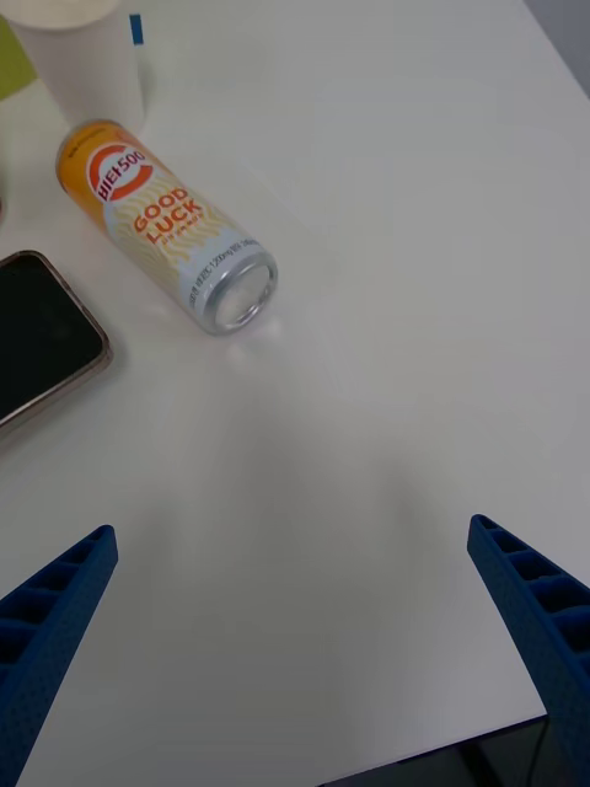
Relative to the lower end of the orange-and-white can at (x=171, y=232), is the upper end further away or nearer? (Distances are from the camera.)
further away
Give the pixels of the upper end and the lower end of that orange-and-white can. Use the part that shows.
(x=72, y=131) and (x=253, y=316)
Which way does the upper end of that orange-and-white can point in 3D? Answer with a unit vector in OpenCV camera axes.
x=-0.67, y=-0.71, z=0.20
